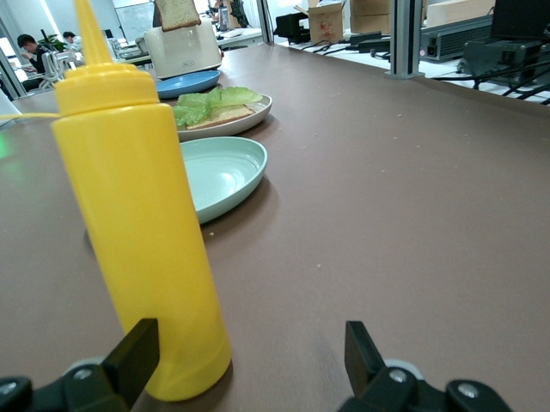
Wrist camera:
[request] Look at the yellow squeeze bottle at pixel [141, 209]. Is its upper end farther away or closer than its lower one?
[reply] Closer
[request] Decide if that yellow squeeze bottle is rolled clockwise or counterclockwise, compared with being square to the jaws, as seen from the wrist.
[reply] CCW
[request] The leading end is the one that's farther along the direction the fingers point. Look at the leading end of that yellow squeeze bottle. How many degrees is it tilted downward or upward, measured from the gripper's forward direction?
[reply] Down by 75°
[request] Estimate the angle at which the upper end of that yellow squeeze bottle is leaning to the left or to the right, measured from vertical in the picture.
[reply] Left by 19°
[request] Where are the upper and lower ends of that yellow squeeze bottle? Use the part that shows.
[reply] [69, 0] and [205, 390]
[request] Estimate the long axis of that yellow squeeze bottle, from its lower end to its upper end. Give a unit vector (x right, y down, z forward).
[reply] [-0.17, -0.92, -0.36]
